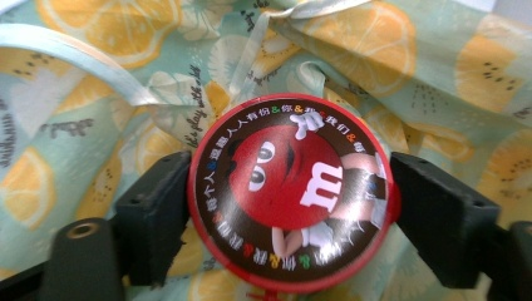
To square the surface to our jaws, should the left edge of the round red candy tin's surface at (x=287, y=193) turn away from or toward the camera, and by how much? turn it toward the camera by 4°
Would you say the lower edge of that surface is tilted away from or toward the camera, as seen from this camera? toward
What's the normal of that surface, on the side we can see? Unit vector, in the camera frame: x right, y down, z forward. (-0.06, -0.35, -0.93)
